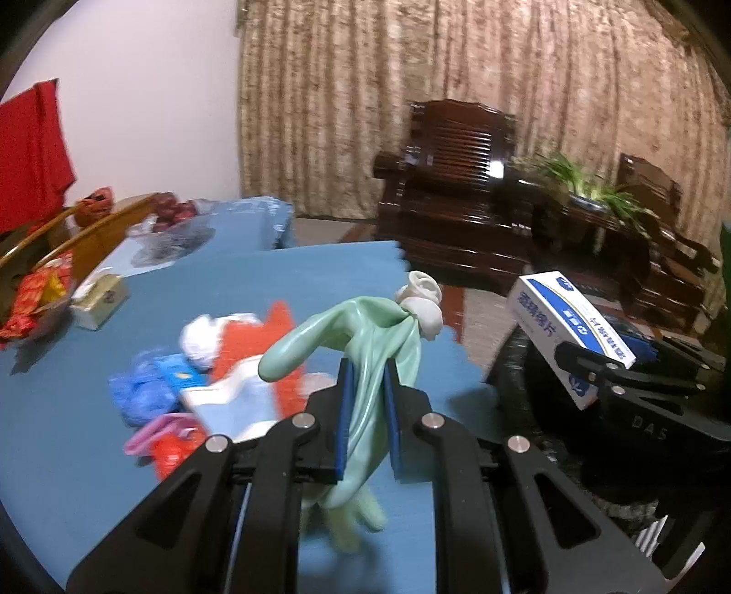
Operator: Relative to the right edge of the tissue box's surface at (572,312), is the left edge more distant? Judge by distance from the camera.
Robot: no
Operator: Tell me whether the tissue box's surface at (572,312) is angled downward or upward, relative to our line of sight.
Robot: up
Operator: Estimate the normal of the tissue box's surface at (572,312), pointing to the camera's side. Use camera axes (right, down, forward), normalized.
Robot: (0.09, -0.74, -0.66)
